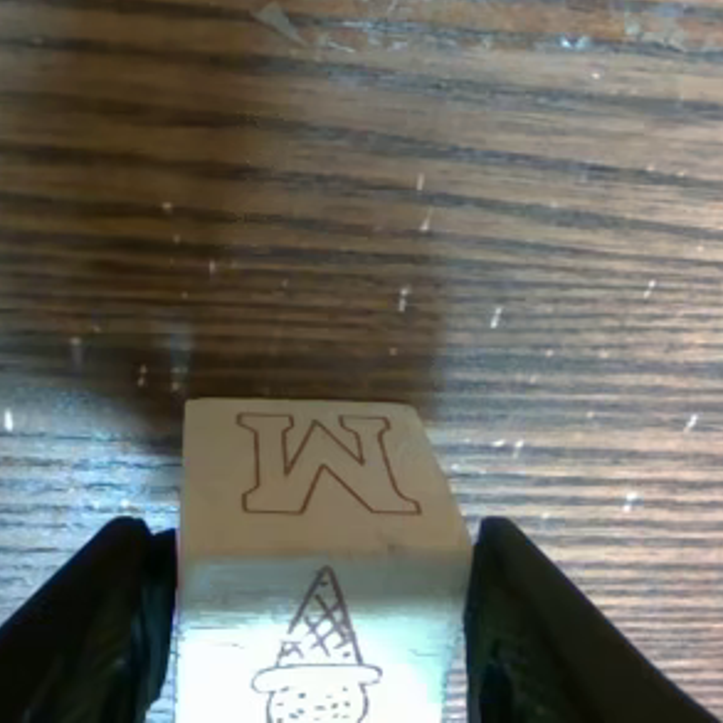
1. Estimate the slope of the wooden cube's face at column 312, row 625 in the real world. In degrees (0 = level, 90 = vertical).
4 degrees
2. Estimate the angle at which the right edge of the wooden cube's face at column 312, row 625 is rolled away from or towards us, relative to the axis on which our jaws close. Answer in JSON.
{"direction": "away", "degrees": 4}
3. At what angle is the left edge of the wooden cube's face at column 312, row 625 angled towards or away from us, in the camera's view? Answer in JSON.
{"direction": "towards", "degrees": 7}
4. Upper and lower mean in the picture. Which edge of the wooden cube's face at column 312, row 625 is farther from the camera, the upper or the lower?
Lower
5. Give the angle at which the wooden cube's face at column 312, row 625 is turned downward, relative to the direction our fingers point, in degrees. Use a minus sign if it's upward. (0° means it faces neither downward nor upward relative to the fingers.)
-8
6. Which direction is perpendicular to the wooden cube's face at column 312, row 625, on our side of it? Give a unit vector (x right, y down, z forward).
(0.16, 0.40, -0.90)
